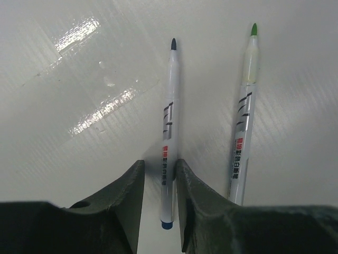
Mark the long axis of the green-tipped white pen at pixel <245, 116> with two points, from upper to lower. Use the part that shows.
<255, 23> and <235, 204>
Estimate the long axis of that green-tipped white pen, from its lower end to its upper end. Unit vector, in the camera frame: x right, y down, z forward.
(0.02, -0.97, -0.23)
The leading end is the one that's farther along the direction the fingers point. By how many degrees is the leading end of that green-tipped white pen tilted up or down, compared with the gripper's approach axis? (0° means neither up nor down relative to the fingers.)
56 degrees up.
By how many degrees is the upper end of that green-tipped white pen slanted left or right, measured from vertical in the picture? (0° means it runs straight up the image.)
6 degrees right.
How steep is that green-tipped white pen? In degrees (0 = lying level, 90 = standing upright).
2 degrees.
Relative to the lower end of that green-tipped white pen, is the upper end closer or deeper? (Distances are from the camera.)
Closer.
